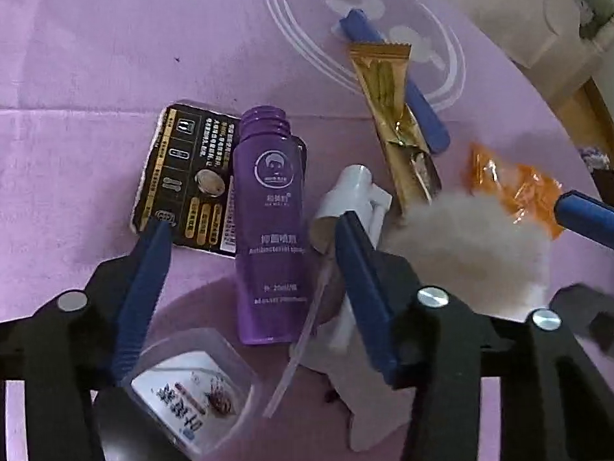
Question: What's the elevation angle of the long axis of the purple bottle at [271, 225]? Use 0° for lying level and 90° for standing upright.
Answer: 5°.

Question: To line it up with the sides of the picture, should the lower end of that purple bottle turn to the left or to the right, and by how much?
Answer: Turn it 3° left.

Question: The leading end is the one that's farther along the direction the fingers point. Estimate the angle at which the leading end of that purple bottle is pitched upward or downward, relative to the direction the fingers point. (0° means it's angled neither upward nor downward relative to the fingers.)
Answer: 45° up.

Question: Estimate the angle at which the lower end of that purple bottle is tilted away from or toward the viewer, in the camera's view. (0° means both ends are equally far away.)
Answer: 17° toward.

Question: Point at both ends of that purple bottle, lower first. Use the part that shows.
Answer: [277, 343] and [264, 106]

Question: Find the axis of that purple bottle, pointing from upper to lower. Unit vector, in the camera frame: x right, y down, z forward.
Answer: [0.09, 0.96, -0.25]

